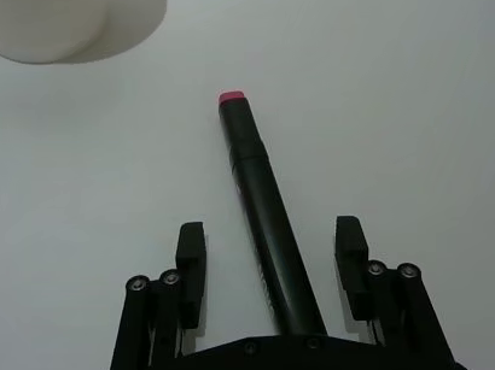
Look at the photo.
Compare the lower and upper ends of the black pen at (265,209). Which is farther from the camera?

Upper

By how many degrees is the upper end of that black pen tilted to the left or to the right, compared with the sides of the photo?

17 degrees left

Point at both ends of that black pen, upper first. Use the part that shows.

(228,91) and (305,340)

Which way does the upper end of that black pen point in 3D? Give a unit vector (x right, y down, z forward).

(-0.25, -0.83, 0.51)

